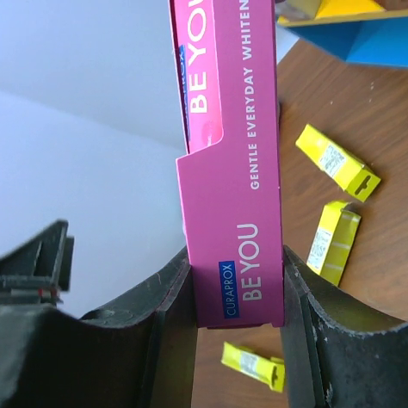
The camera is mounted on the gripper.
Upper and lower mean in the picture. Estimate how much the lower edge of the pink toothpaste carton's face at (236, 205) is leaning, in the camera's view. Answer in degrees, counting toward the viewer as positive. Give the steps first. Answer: Normal (right, down, forward): [-0.08, 0.23, -0.97]
Result: -14
